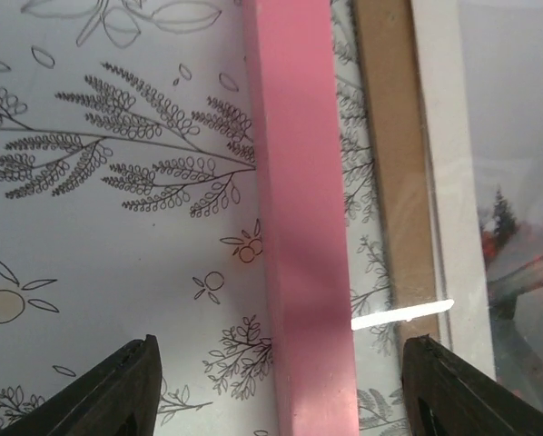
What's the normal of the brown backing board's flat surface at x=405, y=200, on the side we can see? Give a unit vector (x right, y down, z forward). [0.45, 0.07, -0.89]
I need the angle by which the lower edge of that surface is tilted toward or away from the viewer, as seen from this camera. 2 deg away from the viewer
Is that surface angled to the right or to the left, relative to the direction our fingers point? To the right
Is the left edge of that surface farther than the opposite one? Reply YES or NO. NO
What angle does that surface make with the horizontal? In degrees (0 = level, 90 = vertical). 2 deg
